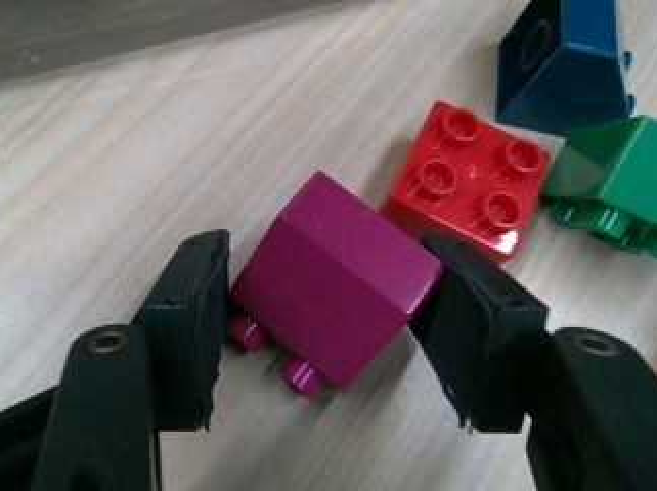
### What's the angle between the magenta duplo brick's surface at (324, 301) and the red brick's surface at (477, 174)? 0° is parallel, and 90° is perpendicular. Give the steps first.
Normal (right, down, forward): x=-0.29, y=0.22, z=-0.93
Other normal: x=0.15, y=-0.31, z=-0.94
Result: 40°

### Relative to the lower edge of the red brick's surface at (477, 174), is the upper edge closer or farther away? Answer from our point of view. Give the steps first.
Normal (right, down, forward): x=0.15, y=-0.31, z=-0.94
Result: farther away

